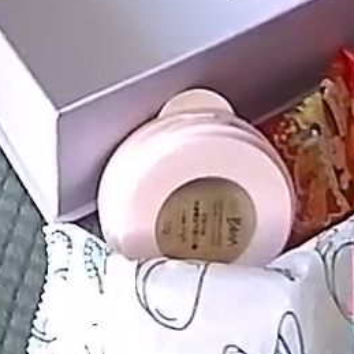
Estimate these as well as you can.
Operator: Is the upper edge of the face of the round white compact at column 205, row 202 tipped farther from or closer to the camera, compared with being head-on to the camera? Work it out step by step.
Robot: Normal (right, down, forward): x=0.16, y=0.26, z=-0.95
Result: Closer to the camera
